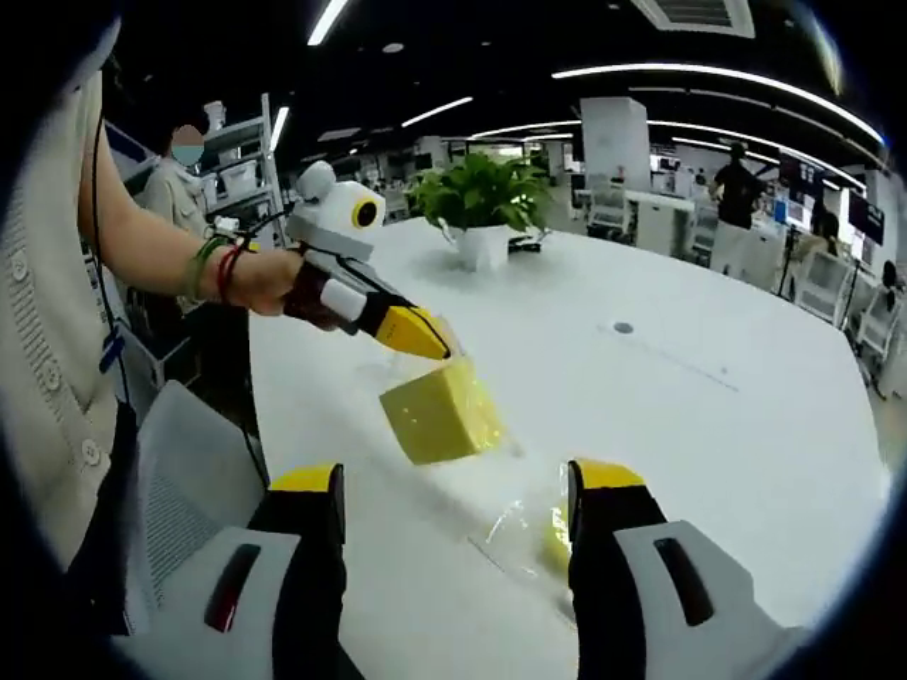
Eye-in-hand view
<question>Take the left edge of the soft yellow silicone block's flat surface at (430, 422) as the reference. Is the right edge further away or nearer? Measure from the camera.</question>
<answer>nearer</answer>
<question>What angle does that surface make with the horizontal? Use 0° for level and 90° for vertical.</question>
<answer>63 degrees</answer>
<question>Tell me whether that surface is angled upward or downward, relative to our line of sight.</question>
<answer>down</answer>
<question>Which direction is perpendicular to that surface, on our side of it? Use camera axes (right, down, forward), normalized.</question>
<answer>(-0.54, 0.07, -0.84)</answer>
